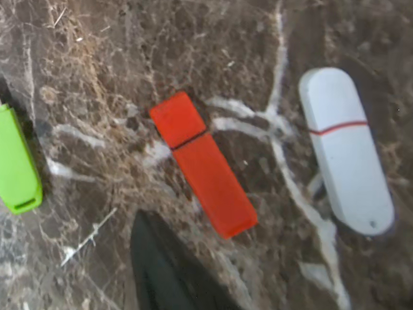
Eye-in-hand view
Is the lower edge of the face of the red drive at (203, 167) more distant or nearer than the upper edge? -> More distant
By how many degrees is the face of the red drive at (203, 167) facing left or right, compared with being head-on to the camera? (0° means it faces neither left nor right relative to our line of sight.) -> 18 deg right
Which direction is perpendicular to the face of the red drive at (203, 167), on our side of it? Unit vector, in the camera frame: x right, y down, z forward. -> x=0.30, y=0.23, z=-0.92
